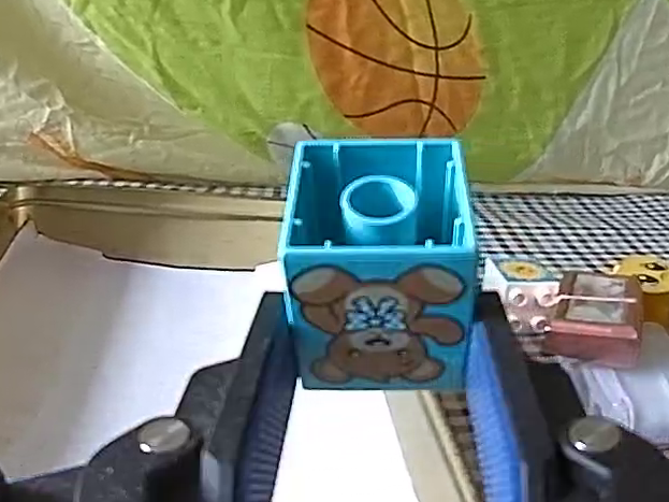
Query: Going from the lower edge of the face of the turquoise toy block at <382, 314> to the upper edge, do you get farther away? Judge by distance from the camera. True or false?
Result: false
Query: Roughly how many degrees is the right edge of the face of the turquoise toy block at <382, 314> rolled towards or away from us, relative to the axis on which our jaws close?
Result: 0°
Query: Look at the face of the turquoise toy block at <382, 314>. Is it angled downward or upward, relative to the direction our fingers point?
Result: down
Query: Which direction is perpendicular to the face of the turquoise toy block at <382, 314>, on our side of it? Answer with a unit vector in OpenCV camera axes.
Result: [-0.05, 0.64, -0.76]
